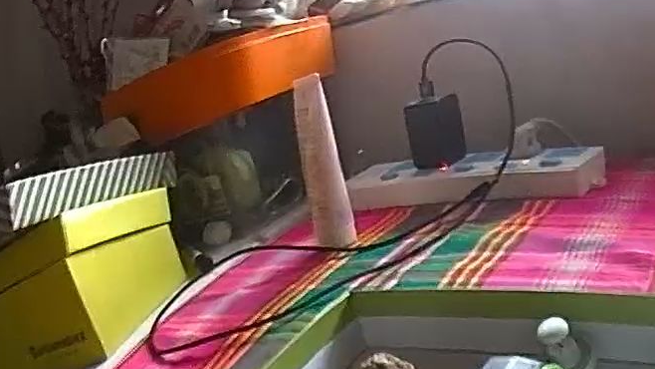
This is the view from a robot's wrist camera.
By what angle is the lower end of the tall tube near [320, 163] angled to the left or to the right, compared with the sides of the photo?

10° right

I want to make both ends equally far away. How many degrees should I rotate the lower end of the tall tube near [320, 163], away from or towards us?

turn it 7° towards us

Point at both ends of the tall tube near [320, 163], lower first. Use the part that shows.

[338, 250] and [306, 77]

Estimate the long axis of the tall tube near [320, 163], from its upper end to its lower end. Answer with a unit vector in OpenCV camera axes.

(0.24, 0.96, 0.15)

